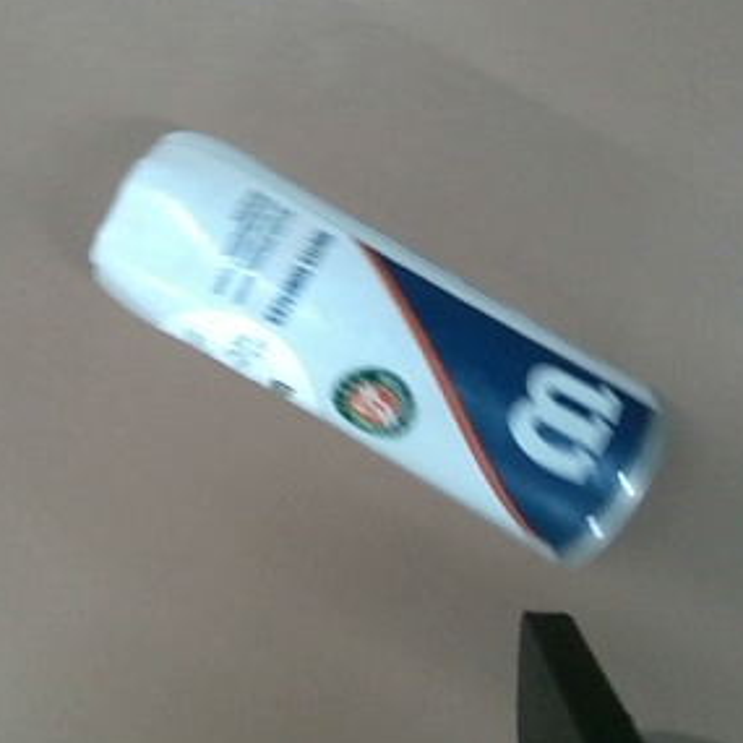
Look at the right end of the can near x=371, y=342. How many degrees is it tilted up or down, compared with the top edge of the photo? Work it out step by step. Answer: Ends: right x=637, y=506; left x=119, y=187
Result: down by 32 degrees
